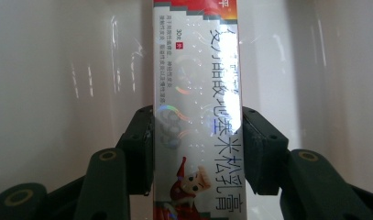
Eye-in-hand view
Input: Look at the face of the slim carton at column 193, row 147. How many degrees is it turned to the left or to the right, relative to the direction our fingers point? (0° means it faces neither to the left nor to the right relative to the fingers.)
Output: to the left by 5 degrees
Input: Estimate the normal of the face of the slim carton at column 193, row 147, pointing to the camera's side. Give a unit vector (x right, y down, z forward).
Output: [-0.04, -0.15, -0.99]
